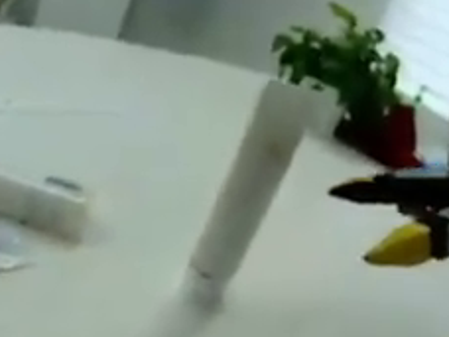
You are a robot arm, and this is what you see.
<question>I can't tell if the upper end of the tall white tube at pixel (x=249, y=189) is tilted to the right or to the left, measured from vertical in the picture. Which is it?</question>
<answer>To the right.</answer>
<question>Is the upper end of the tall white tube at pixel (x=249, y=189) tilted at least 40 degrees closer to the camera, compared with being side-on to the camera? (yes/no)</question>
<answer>No.</answer>
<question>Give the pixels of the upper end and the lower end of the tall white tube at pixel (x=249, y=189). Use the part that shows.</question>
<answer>(x=301, y=80) and (x=196, y=298)</answer>
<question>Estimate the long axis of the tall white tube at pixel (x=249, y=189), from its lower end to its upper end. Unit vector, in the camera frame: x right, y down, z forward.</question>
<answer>[0.39, -0.87, -0.30]</answer>
